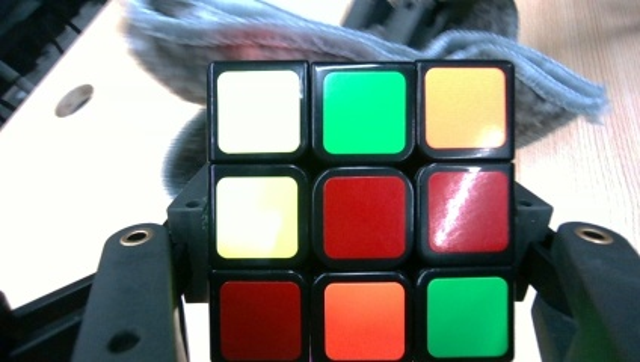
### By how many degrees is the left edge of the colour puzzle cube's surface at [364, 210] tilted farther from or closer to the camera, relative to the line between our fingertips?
2 degrees farther.

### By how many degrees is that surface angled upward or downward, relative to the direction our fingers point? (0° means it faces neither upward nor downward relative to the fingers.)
16 degrees up.

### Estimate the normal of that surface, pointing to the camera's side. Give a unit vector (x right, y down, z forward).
x=-0.03, y=0.03, z=-1.00

